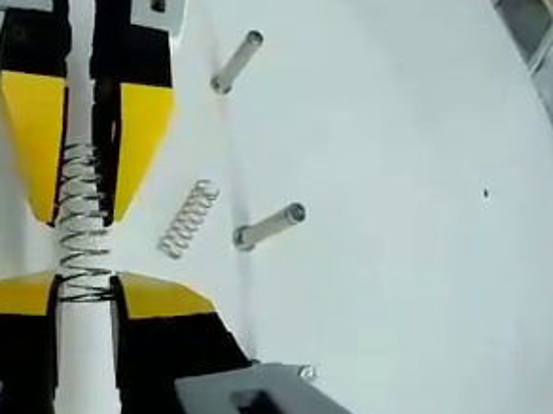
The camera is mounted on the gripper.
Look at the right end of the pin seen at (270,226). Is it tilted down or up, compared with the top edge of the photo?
Up.
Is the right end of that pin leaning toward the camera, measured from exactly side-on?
Yes.
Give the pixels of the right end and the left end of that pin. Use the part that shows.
(304,208) and (235,243)
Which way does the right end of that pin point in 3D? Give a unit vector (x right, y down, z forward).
x=0.56, y=-0.30, z=-0.77
